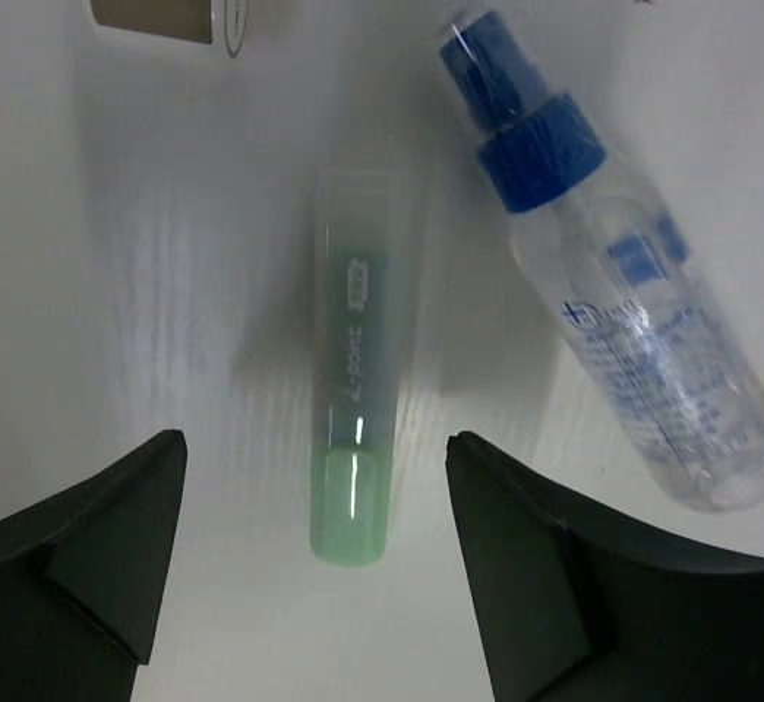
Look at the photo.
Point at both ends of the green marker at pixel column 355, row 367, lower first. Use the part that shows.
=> column 348, row 565 and column 361, row 170
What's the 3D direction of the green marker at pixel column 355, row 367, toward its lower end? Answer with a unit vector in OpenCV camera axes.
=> [-0.05, 0.95, 0.32]
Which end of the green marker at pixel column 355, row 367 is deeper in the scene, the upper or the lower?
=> lower
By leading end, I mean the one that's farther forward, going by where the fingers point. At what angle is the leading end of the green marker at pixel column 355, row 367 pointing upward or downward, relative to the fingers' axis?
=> 61 deg up
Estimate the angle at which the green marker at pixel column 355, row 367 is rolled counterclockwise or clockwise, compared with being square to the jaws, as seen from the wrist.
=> 1 deg CW
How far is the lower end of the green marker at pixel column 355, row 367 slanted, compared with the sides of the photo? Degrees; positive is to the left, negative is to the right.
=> 2
